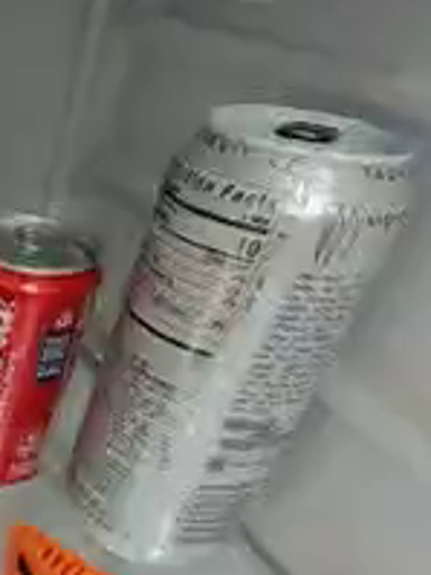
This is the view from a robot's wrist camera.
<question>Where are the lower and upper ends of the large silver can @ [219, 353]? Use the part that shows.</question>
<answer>[130, 561] and [320, 111]</answer>
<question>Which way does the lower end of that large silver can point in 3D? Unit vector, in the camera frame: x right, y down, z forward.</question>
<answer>[-0.28, 0.90, 0.33]</answer>
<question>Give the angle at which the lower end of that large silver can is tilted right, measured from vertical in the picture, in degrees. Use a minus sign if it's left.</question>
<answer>-23</answer>
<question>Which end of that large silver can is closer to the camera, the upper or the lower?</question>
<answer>Upper.</answer>
